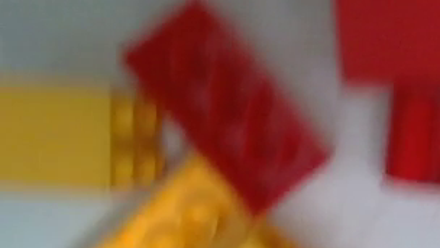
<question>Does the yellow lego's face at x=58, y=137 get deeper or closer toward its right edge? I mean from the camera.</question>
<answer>closer</answer>
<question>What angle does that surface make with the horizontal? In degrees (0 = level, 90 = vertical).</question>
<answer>1°</answer>
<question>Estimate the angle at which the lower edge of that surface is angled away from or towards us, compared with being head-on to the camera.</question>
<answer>away by 3°</answer>
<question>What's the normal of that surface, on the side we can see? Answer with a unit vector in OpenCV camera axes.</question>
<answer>(-0.27, 0.01, -0.96)</answer>
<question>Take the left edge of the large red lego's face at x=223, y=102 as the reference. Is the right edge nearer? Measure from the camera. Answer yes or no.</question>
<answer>yes</answer>
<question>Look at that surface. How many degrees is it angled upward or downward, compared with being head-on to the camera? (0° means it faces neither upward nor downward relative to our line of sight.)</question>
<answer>up by 3°</answer>
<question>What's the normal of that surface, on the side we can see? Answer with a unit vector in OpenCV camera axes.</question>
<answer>(-0.22, -0.01, -0.98)</answer>
